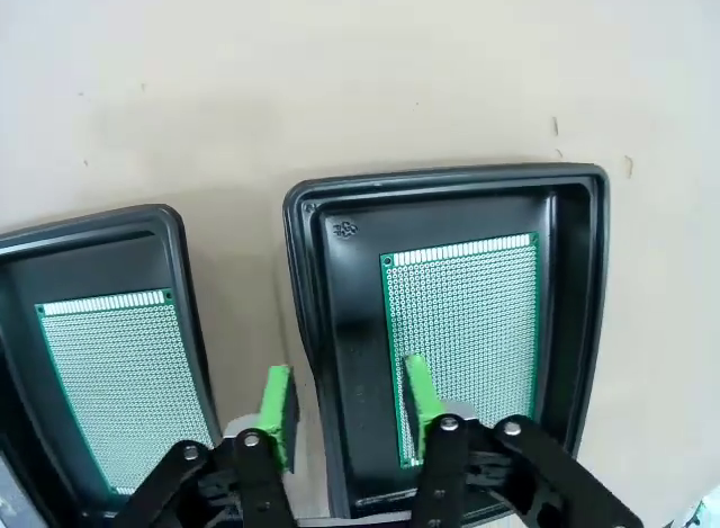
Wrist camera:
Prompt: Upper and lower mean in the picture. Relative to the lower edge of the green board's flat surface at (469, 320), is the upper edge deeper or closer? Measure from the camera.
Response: closer

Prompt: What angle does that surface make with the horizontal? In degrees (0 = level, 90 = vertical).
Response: 1 degree

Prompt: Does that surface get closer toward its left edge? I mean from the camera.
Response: yes

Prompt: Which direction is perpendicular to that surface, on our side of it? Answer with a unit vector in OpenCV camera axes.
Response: (0.16, 0.22, -0.96)

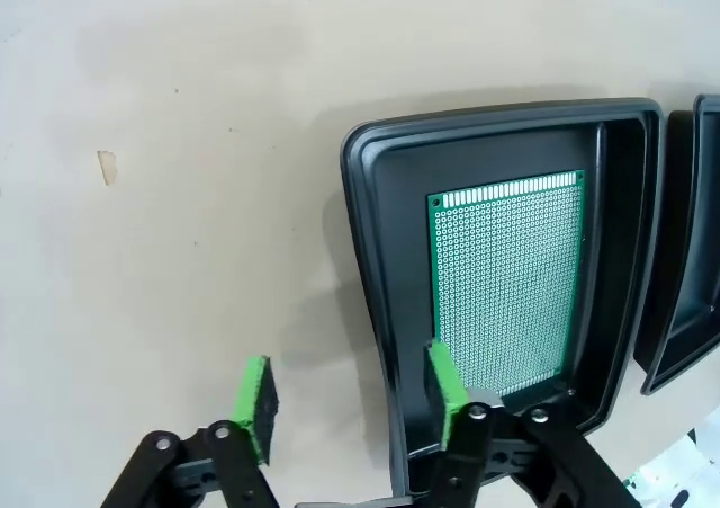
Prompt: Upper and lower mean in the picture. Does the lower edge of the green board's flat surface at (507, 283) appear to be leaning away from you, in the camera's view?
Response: yes

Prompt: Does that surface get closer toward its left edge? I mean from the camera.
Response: yes

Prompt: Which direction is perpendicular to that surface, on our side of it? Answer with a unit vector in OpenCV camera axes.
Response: (0.23, 0.37, -0.90)

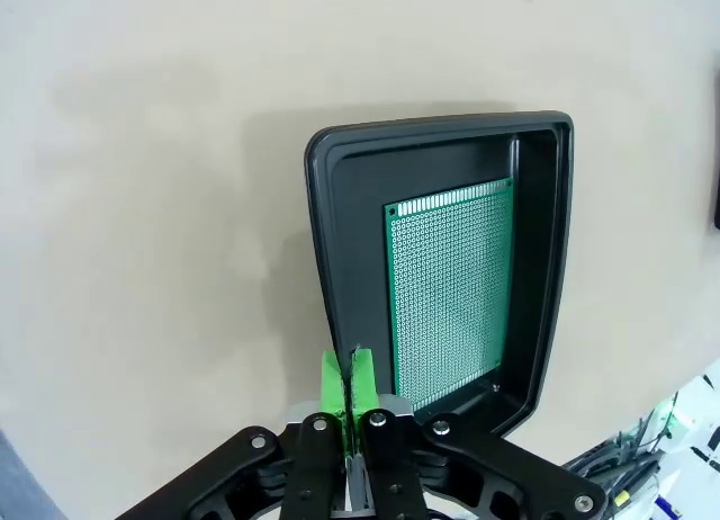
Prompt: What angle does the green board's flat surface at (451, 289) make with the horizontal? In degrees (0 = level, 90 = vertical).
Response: 12 degrees

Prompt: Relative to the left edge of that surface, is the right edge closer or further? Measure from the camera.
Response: further

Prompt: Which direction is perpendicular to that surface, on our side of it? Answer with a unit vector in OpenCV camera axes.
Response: (0.47, 0.32, -0.82)

